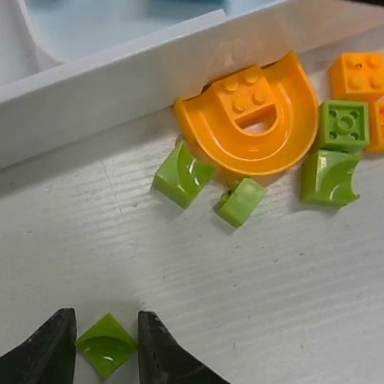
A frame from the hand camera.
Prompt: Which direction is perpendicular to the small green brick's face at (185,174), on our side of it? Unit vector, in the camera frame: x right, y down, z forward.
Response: (0.41, -0.27, -0.87)

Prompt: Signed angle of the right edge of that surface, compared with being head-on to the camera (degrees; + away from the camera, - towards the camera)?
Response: 24

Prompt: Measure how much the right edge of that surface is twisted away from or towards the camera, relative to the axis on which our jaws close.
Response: Away from the camera by 16°.

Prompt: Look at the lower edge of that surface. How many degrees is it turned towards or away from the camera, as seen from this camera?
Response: Towards the camera by 20°.

